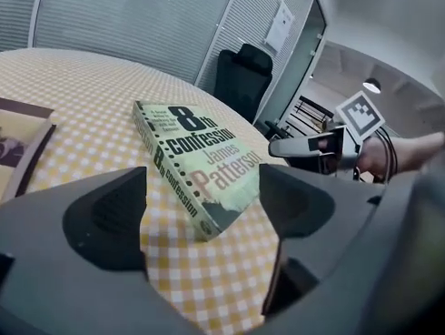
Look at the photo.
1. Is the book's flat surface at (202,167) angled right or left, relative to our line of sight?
right
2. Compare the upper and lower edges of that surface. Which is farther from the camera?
the upper edge
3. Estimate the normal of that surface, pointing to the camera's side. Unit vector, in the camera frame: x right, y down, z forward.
(0.45, -0.63, -0.63)
